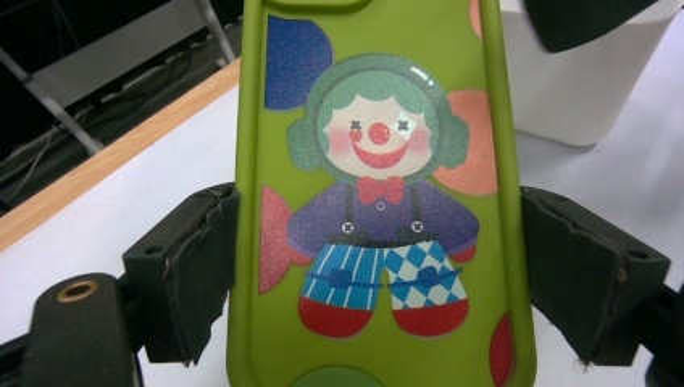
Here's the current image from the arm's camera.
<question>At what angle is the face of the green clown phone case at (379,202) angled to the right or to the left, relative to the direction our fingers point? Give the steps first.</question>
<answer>Normal (right, down, forward): x=0.01, y=-0.17, z=-0.99
Fingers: x=0.00, y=-0.30, z=0.95
Result: to the right by 1 degree</answer>
